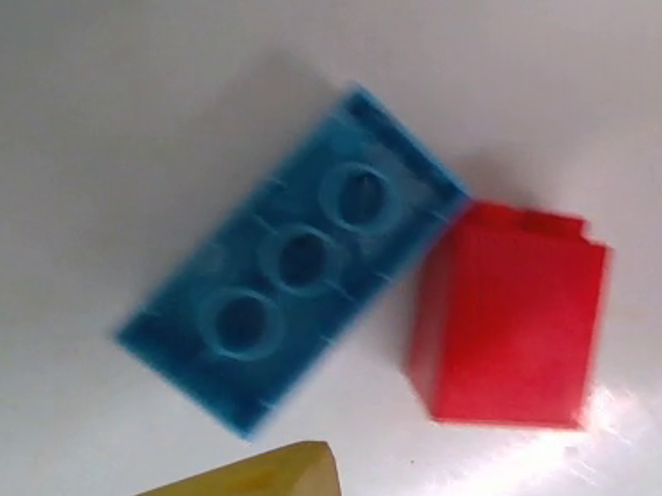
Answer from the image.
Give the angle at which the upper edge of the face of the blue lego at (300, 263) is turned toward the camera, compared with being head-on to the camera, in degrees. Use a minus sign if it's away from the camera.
4

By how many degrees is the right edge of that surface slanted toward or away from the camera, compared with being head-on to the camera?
Away from the camera by 1 deg

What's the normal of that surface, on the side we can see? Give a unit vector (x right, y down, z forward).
[0.05, 0.05, -1.00]

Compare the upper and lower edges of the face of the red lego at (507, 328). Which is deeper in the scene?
The lower edge

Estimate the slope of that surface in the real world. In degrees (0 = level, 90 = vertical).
0 deg

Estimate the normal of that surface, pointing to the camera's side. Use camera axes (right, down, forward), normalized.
[0.05, 0.10, -0.99]

